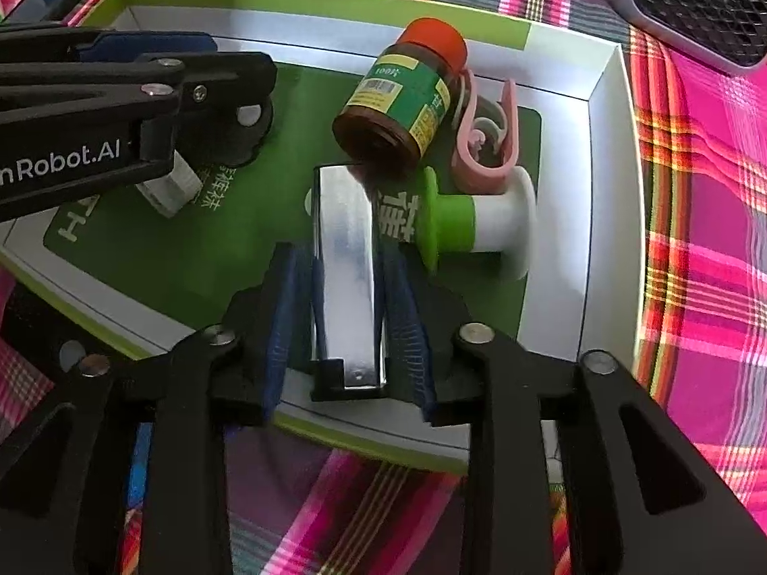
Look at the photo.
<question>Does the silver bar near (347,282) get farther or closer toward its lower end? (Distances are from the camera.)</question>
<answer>closer</answer>
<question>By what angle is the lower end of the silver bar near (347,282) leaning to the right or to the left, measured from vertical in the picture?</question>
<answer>right by 2°</answer>
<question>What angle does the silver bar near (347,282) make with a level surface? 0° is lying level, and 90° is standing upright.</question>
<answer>2°</answer>
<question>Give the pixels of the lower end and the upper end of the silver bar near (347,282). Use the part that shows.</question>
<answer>(352,398) and (343,165)</answer>
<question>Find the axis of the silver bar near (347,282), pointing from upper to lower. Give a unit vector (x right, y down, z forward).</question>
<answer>x=0.07, y=0.96, z=-0.28</answer>
